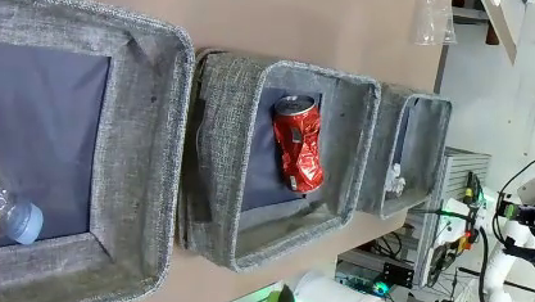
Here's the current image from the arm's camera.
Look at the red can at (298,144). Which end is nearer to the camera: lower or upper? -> upper
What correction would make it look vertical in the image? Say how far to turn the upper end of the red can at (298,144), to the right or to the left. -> turn it 7 degrees right
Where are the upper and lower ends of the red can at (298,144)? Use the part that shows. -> (293,96) and (305,192)
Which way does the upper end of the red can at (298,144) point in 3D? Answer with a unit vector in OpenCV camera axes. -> [-0.15, -0.86, -0.48]
